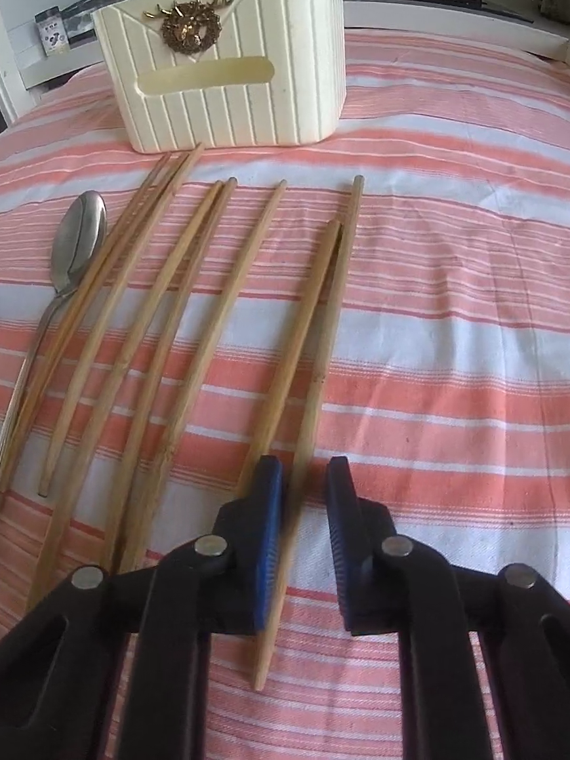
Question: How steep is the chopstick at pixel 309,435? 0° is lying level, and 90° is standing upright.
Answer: 0 degrees.

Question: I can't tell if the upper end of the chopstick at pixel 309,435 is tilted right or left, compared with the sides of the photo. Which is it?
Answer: Right.

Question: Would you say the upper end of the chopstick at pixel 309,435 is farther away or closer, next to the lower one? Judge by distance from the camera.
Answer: Farther away.

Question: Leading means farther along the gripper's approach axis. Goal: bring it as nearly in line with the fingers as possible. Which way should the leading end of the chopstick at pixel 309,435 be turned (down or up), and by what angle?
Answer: Turn it down by 43 degrees.

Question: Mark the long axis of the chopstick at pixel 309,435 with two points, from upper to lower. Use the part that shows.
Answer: 357,175 and 254,690

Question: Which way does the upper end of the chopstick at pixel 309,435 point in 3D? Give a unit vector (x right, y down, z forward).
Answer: (0.21, -0.86, 0.47)

